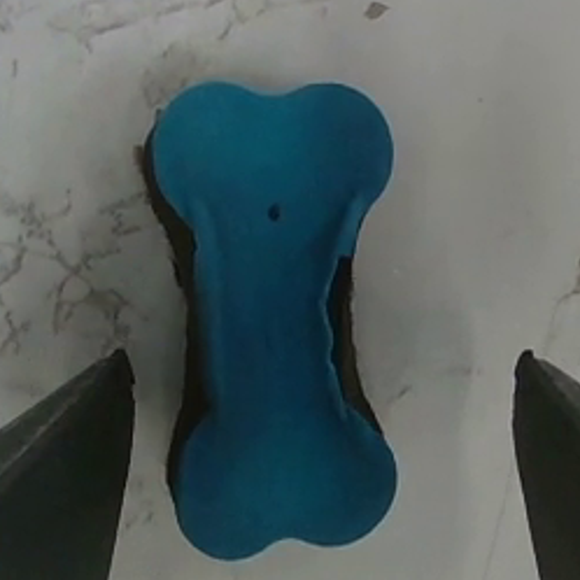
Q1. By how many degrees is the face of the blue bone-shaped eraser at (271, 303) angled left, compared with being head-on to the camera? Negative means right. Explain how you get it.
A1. Normal (right, down, forward): (0.20, 0.07, -0.98)
Result: -11

